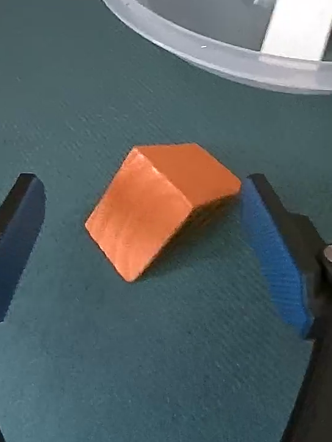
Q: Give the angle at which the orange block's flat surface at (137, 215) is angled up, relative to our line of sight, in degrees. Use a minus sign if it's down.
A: -14
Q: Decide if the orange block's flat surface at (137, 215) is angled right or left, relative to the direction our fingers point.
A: left
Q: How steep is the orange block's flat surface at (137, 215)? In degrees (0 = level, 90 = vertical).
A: 44 degrees
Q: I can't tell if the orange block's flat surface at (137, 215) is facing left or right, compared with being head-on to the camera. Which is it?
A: left
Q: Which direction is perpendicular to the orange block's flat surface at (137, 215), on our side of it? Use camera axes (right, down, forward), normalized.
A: [-0.52, 0.22, -0.82]
